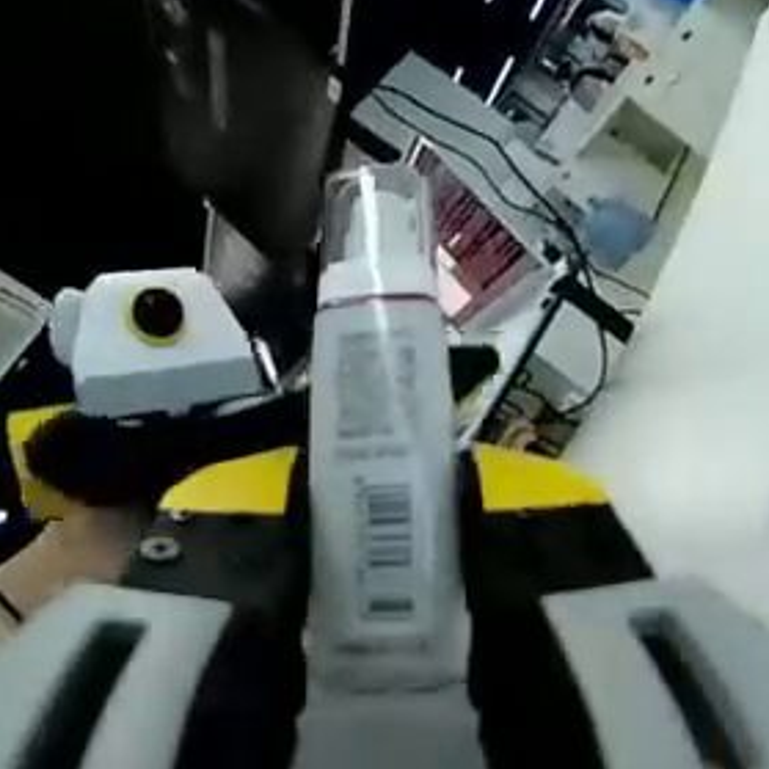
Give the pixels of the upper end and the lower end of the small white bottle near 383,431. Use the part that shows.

373,166 and 394,689

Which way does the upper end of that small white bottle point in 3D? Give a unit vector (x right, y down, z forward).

x=-0.04, y=-0.93, z=0.38

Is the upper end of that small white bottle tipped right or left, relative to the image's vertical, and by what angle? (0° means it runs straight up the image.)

Left by 2°

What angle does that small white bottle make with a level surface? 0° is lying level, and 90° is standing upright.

36°

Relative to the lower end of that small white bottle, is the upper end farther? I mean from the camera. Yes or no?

Yes

